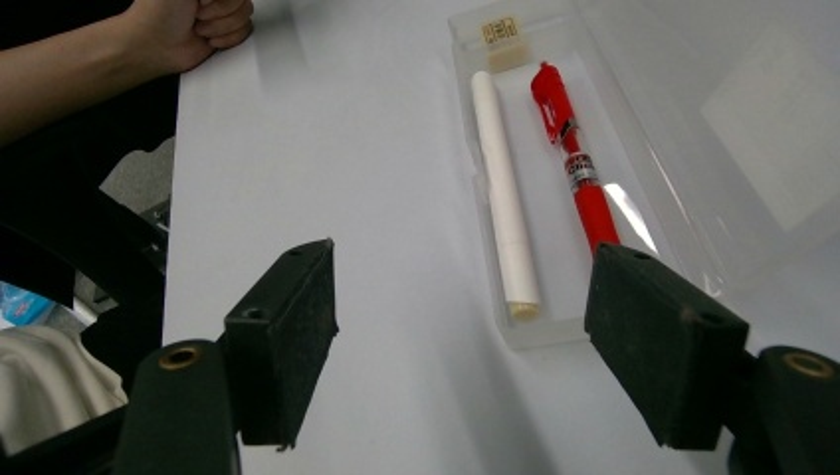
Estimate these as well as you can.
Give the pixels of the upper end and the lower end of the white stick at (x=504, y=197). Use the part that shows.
(x=481, y=71) and (x=526, y=320)

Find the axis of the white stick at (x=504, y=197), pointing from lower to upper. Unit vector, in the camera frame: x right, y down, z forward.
x=-0.03, y=-0.82, z=0.57

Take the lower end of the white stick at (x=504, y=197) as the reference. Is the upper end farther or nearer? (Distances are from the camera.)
farther

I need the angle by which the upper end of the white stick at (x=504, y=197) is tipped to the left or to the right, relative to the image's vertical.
left by 10 degrees

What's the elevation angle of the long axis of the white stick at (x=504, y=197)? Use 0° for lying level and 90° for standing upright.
1 degree

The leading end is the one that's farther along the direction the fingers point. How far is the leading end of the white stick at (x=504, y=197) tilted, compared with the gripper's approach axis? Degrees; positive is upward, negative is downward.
37

